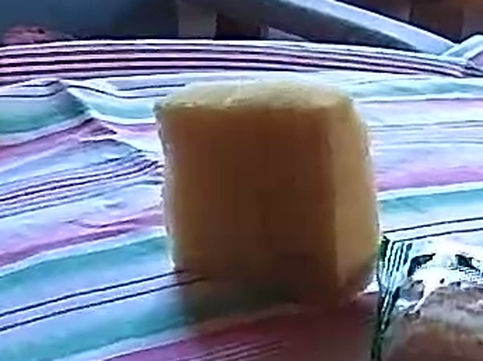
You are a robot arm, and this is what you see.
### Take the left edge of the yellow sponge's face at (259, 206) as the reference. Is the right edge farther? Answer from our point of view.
No.

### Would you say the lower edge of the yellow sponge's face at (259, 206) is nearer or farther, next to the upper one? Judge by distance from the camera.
Farther.

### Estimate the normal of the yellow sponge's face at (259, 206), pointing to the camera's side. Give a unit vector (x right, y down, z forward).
x=-0.45, y=0.44, z=-0.78

